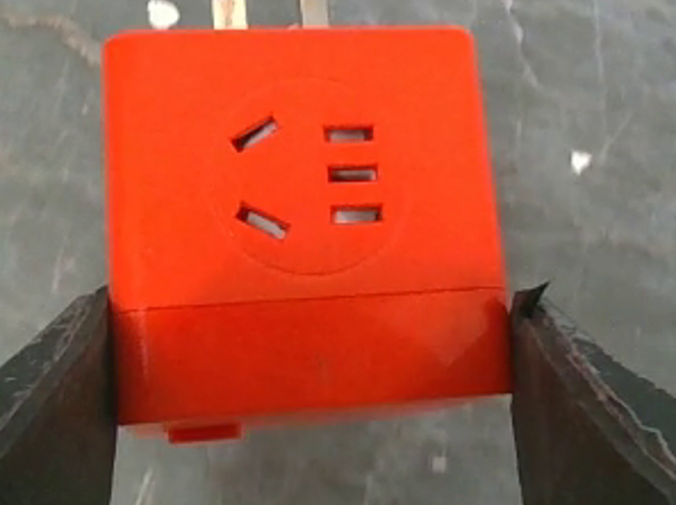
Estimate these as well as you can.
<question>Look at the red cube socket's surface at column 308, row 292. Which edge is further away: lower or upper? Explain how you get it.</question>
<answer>Normal (right, down, forward): (0.13, -0.21, -0.97)
Result: upper</answer>
